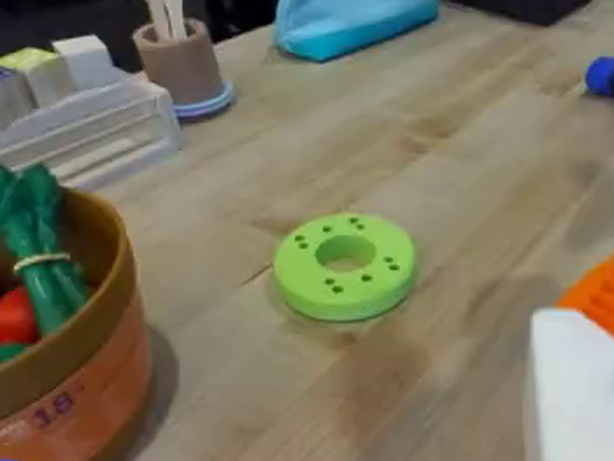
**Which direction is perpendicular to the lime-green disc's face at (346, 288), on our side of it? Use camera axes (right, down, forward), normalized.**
[-0.12, -0.78, -0.61]

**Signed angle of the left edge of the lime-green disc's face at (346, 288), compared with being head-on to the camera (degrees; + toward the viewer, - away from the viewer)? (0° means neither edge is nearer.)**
-7

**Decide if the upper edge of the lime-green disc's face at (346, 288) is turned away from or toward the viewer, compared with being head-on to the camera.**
away

